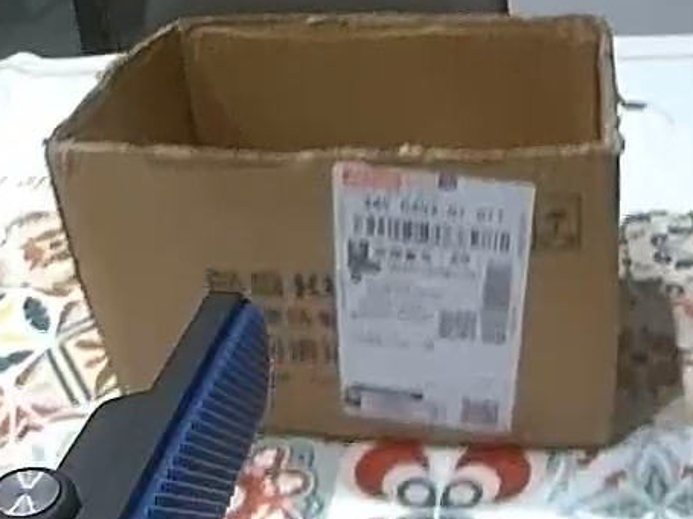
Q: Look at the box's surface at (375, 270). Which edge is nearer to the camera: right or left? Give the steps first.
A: Normal (right, down, forward): [-0.23, 0.57, -0.79]
Result: right
